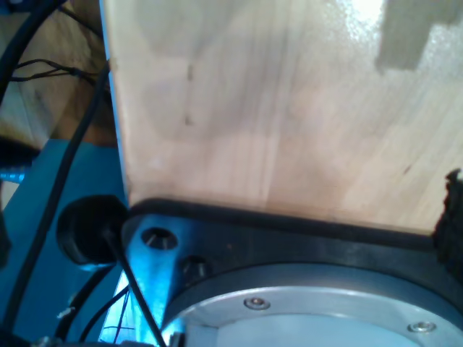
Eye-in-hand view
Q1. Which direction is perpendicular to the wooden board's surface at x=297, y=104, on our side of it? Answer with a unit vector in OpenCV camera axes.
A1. x=-0.12, y=0.69, z=-0.71

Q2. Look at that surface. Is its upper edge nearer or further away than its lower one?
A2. nearer

